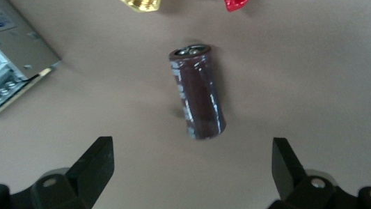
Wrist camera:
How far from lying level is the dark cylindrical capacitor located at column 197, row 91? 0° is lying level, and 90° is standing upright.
2 deg
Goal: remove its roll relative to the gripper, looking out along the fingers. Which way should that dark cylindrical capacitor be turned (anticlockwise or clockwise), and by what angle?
turn it 7 deg clockwise
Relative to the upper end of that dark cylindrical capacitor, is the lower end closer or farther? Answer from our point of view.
farther
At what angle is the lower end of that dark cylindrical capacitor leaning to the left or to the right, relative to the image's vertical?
10 deg right
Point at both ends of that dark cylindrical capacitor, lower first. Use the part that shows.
column 205, row 138 and column 189, row 45
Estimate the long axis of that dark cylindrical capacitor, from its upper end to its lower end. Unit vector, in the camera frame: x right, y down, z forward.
x=0.18, y=0.89, z=0.43
